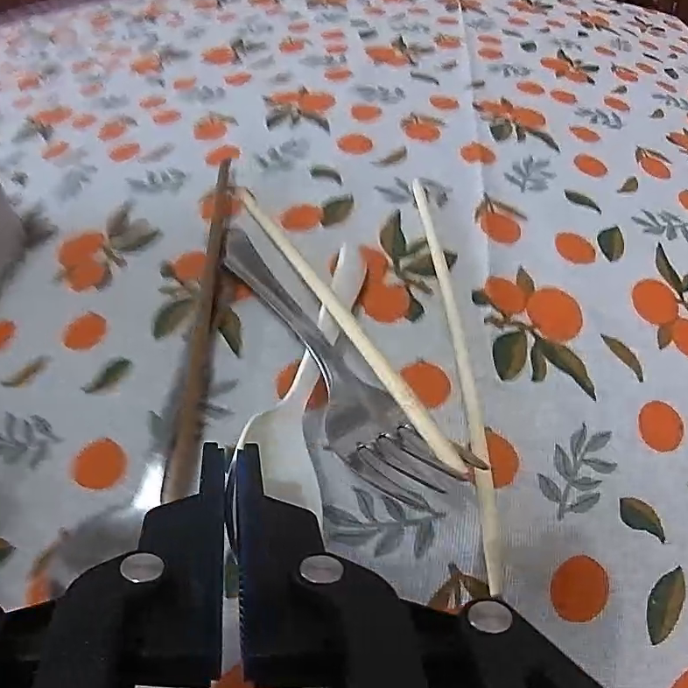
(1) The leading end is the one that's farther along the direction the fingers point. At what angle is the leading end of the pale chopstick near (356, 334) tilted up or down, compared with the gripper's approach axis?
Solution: up by 30 degrees
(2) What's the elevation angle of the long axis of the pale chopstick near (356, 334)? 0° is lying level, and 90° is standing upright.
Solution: 0 degrees
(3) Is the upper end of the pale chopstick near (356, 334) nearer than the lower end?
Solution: no
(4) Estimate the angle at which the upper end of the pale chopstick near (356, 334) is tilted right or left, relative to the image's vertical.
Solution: left by 38 degrees
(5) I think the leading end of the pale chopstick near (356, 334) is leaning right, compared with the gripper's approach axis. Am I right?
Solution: no
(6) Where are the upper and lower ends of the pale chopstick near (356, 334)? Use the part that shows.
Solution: (239, 190) and (467, 483)
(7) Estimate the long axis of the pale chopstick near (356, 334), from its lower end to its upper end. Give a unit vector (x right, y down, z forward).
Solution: [-0.51, -0.67, 0.54]
